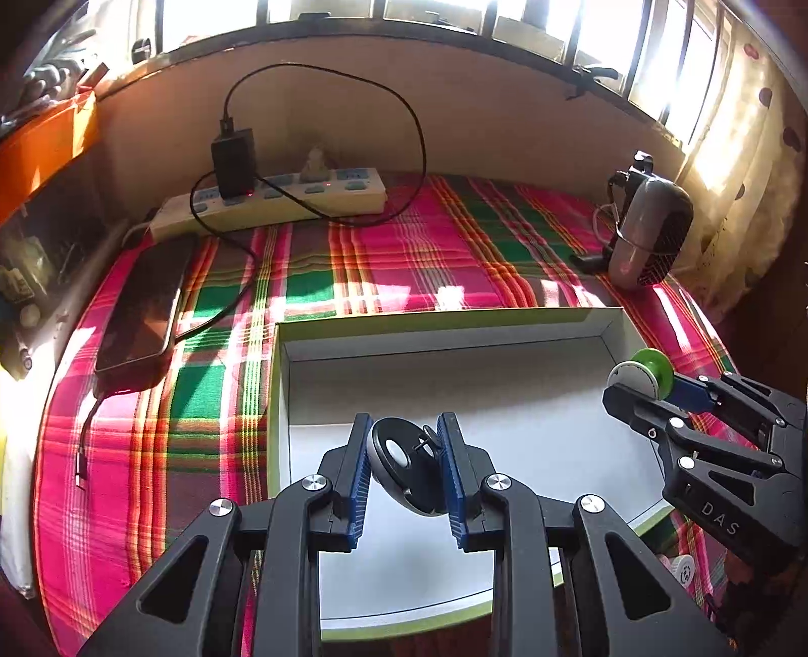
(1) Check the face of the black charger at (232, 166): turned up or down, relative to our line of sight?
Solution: down
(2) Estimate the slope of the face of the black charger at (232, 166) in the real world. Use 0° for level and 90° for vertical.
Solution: 89 degrees
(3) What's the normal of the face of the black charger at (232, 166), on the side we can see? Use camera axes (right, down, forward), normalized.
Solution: x=0.39, y=0.74, z=-0.56
